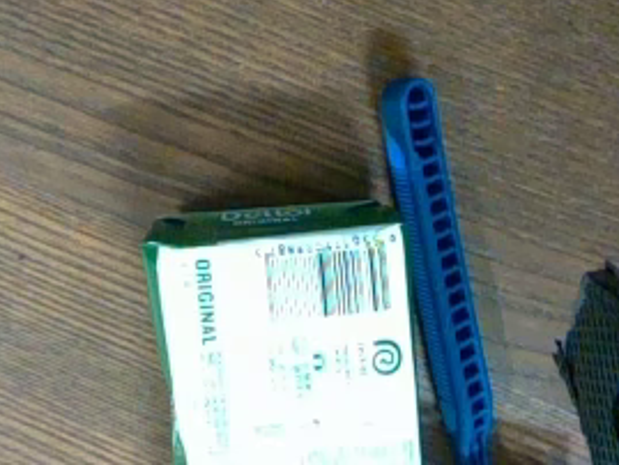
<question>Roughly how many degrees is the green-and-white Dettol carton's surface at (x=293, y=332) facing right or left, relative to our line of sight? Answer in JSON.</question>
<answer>{"direction": "right", "degrees": 8}</answer>
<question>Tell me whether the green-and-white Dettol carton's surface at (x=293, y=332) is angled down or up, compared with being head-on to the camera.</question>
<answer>Down</answer>
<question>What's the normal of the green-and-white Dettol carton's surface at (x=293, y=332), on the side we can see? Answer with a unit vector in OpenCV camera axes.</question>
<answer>(0.15, 0.23, -0.96)</answer>
